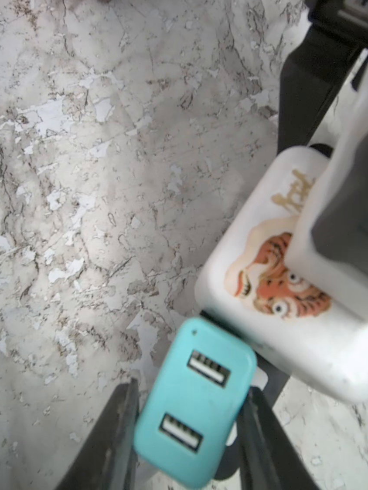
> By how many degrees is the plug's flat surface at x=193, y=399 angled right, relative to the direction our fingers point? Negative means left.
-2
